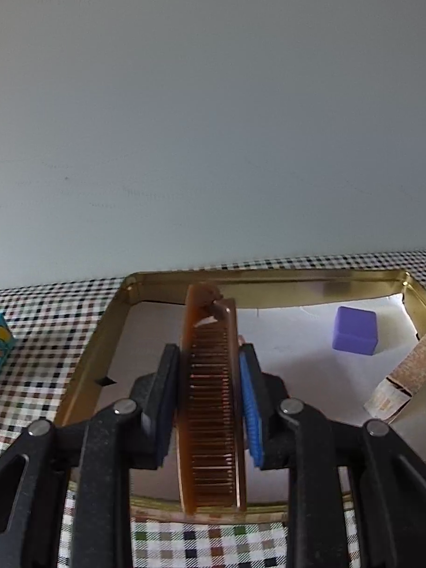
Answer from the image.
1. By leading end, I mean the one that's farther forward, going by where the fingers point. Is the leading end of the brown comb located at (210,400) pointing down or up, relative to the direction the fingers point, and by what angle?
Up by 33°
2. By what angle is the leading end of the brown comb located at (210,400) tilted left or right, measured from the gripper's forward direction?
0°
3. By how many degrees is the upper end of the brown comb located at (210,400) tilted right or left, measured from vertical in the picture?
0°
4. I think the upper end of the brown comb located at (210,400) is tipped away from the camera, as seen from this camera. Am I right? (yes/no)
Yes
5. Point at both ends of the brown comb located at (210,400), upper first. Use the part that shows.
(209,283) and (210,514)
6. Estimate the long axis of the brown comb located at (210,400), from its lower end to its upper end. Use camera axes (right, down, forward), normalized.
[-0.01, -0.75, 0.66]
